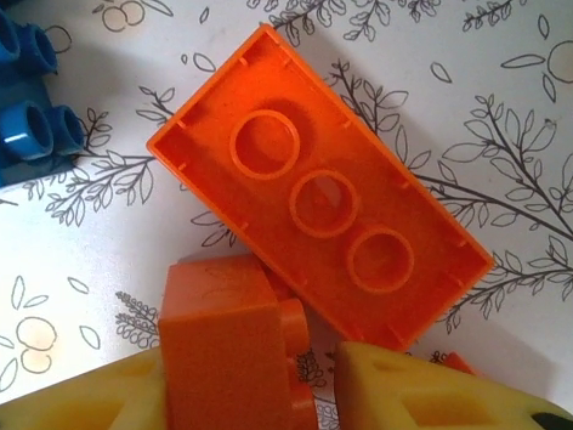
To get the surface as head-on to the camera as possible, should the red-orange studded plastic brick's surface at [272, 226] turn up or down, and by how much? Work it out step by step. Normal (right, down, forward): [0.08, 0.17, -0.98]
Result: Turn it 11° up
